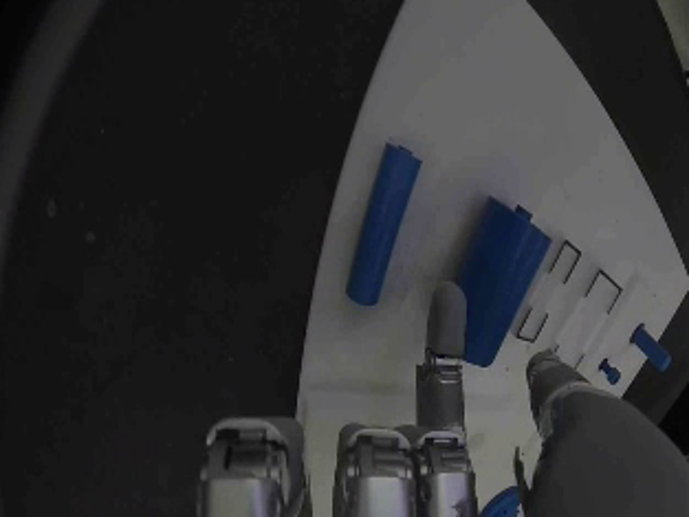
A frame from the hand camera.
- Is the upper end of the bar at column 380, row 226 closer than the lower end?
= yes
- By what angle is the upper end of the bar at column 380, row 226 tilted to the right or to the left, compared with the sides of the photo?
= 17 deg to the right
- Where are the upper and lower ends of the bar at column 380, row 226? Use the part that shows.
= column 405, row 149 and column 359, row 304
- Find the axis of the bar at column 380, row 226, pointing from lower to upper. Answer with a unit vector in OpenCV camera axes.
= [0.26, -0.91, -0.33]
